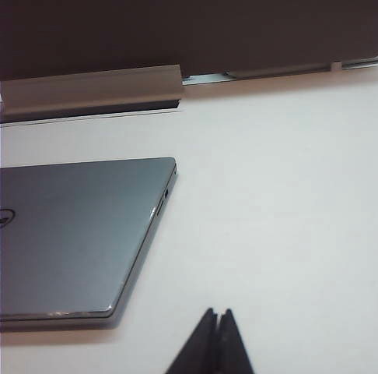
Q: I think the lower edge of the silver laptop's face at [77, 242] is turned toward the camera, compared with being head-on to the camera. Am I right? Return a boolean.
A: true
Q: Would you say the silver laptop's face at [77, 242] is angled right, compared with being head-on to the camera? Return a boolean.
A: false
